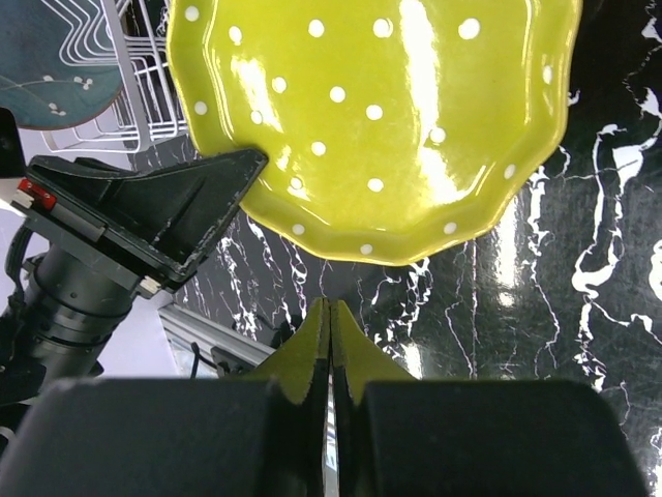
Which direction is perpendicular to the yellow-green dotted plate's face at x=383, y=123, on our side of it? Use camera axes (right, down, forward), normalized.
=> x=-0.45, y=0.43, z=-0.79
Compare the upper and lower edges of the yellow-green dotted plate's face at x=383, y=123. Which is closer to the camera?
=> the upper edge
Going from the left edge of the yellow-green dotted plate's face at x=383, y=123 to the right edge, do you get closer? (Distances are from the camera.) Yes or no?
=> yes
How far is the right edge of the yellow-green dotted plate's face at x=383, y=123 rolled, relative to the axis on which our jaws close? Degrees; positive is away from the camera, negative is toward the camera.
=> -26
